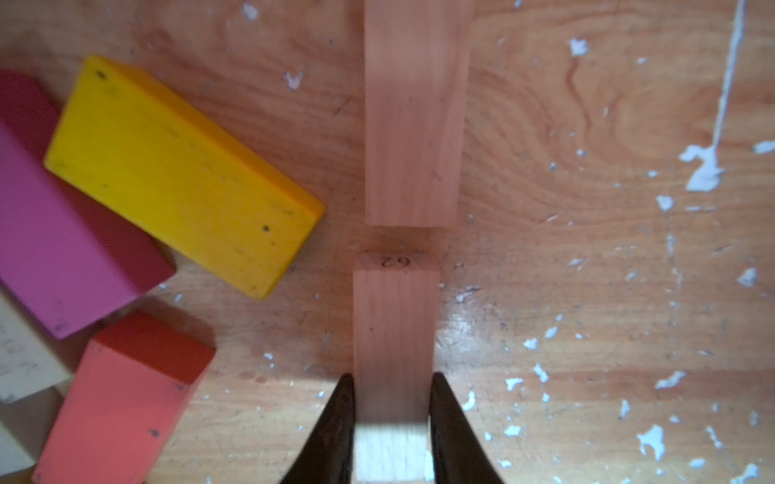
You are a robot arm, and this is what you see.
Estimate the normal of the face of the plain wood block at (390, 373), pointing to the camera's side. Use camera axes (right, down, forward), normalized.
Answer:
[0.04, 0.25, -0.97]
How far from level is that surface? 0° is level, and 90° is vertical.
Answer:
3 deg
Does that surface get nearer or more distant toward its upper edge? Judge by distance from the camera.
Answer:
Nearer
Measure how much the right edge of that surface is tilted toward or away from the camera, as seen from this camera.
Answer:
4 deg away
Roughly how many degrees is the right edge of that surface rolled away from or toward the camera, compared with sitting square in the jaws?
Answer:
3 deg away
